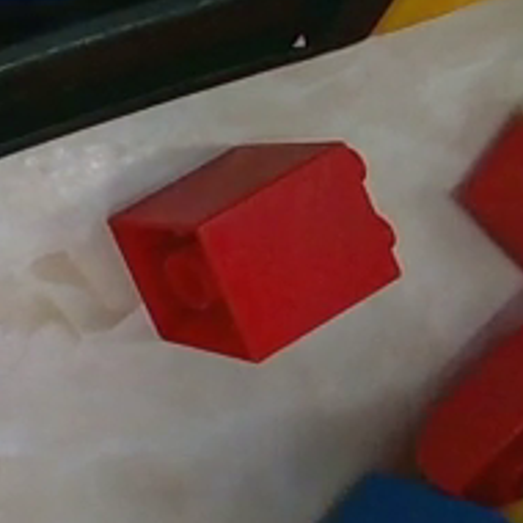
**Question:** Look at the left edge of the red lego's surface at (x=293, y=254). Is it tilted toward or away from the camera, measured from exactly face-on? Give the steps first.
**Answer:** Normal (right, down, forward): x=0.62, y=0.08, z=-0.78
Result: Toward the camera.

